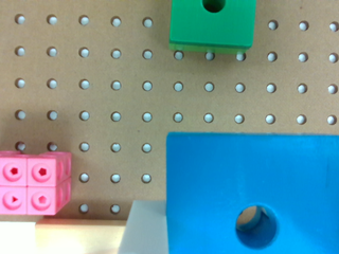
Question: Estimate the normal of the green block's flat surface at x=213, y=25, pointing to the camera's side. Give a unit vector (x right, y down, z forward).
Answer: (0.03, 0.05, -1.00)

